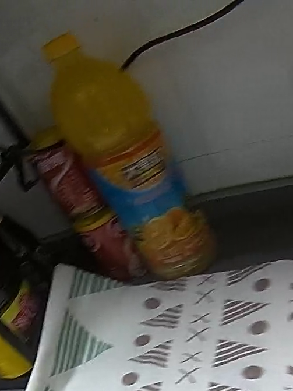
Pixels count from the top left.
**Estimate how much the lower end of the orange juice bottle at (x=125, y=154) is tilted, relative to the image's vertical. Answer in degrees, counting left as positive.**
-29

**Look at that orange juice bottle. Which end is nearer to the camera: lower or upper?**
upper

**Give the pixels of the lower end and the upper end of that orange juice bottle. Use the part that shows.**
(x=189, y=276) and (x=57, y=37)

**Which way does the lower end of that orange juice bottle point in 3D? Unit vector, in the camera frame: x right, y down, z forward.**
(0.43, 0.83, 0.35)

